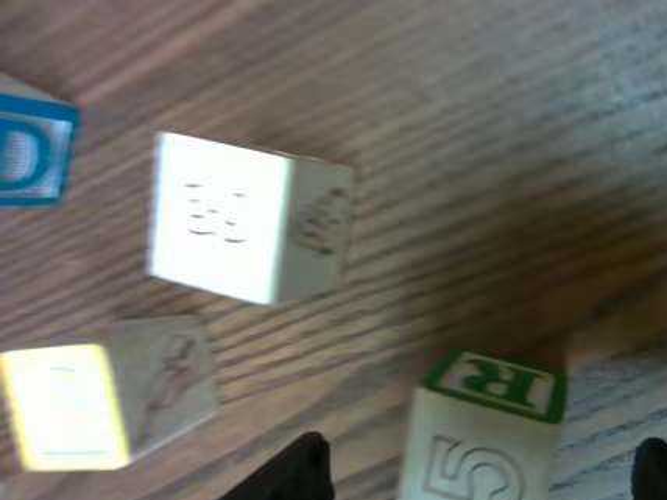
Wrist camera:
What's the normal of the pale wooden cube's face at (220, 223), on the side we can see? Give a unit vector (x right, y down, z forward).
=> x=-0.47, y=0.12, z=-0.87
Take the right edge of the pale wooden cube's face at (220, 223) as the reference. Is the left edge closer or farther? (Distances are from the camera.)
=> farther
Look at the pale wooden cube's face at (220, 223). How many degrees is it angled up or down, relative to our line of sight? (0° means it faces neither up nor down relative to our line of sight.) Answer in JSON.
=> {"direction": "down", "degrees": 6}
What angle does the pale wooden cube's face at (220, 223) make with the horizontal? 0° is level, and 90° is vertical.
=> 2°
